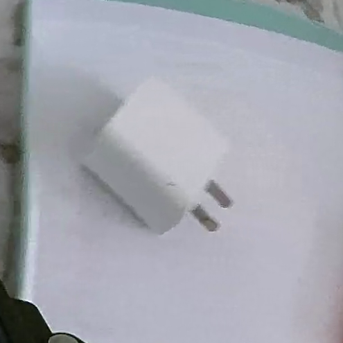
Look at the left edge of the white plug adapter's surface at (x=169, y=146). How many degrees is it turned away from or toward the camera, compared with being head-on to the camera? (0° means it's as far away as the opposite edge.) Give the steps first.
Normal (right, down, forward): x=0.46, y=-0.37, z=-0.81
Result: toward by 29 deg
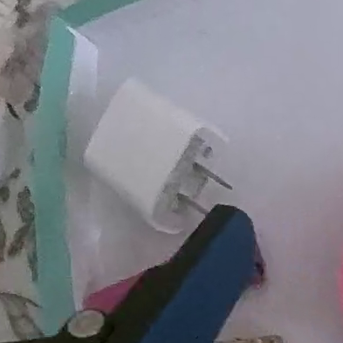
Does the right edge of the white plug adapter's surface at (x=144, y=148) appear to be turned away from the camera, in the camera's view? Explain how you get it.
Normal (right, down, forward): x=-0.53, y=-0.25, z=-0.81
Result: no
